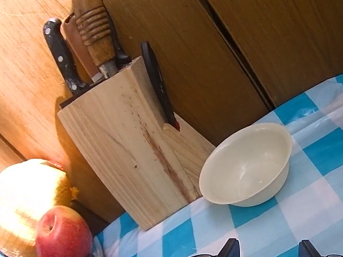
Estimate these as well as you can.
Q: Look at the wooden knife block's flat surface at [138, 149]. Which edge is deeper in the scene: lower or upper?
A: The lower edge.
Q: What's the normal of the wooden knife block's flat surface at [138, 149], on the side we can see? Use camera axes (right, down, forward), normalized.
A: (-0.04, 0.43, -0.90)
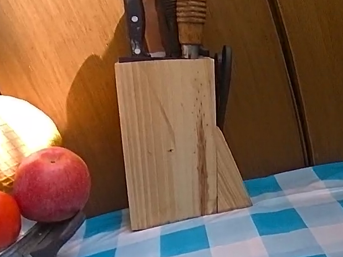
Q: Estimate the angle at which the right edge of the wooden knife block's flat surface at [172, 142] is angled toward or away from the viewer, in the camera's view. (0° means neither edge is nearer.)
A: 0°.
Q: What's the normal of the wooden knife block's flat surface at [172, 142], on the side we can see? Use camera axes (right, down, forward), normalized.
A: (0.00, 0.20, -0.98)
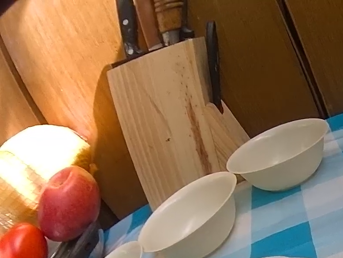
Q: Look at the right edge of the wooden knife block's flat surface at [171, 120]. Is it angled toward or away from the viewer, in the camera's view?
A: Toward the viewer.
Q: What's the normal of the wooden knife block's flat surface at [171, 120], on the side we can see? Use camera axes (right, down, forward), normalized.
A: (-0.25, 0.29, -0.93)
